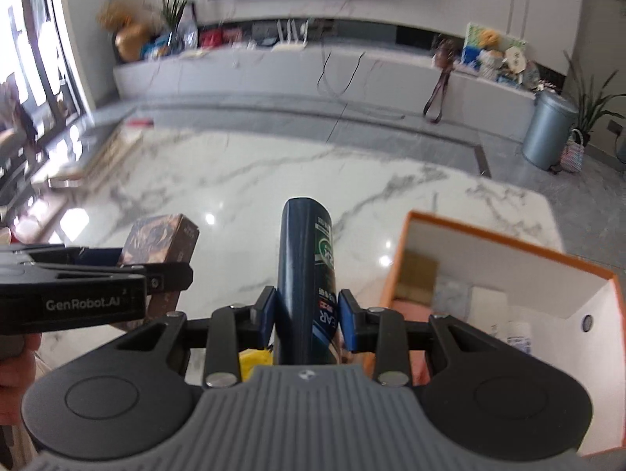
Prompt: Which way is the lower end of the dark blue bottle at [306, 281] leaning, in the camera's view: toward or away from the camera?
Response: toward

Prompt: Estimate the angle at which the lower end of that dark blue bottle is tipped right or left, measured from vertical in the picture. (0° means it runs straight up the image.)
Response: 0 degrees

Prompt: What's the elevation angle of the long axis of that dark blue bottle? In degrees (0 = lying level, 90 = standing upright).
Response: 13 degrees

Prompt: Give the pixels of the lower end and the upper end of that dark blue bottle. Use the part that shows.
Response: [306, 364] and [305, 197]

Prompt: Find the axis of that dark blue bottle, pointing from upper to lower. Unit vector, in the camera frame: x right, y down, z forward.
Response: x=0.02, y=0.88, z=-0.48

